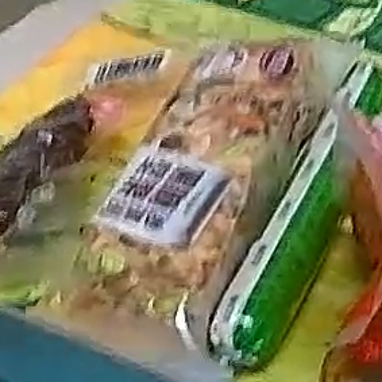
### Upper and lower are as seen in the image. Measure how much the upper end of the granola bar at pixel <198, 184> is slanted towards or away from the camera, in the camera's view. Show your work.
Ends: upper <288, 29>; lower <107, 340>
Axis, lower to upper (right, down, forward): x=0.35, y=-0.60, z=0.72
Result: 48° away.

